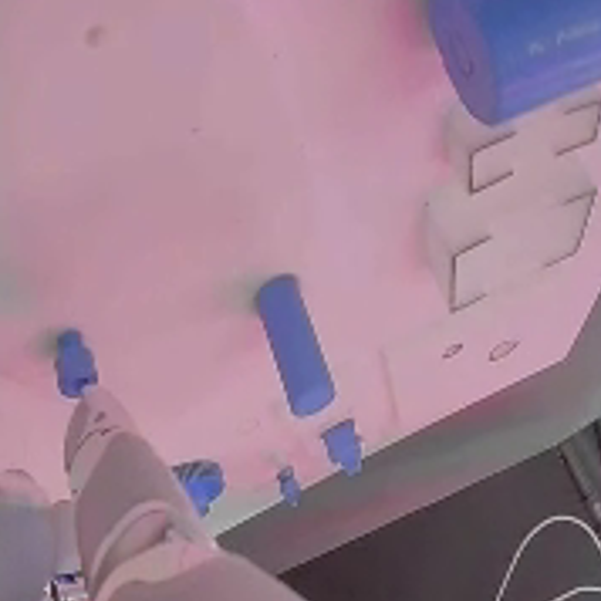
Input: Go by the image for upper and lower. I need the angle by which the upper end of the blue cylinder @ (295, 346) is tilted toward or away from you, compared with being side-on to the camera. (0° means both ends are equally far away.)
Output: away from me by 28°
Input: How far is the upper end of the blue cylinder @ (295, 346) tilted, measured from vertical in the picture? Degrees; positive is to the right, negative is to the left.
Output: -21
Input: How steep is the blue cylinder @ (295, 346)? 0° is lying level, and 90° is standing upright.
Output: 89°
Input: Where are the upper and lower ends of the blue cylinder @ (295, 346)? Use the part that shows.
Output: (270, 280) and (319, 411)
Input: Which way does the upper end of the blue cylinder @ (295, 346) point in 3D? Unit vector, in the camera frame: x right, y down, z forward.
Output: [-0.38, -0.76, 0.53]
